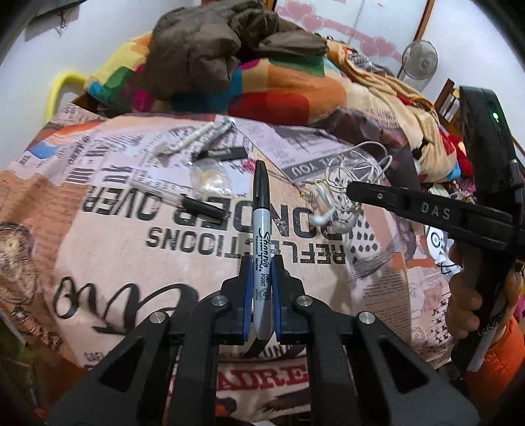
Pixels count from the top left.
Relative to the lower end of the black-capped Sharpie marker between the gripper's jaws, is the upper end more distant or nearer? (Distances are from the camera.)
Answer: more distant
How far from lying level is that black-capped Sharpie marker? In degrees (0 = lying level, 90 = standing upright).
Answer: 6°
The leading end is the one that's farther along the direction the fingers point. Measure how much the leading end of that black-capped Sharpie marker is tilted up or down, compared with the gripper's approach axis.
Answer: 46° up
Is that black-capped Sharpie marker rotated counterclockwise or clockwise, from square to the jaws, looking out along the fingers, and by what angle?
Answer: 1° counterclockwise
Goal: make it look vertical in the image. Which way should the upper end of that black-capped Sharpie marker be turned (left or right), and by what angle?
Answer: turn it 1° right
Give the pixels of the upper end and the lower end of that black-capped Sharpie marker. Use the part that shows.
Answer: x=260, y=160 and x=263, y=339
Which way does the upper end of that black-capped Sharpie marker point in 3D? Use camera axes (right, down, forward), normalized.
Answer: x=-0.01, y=-0.88, z=0.47
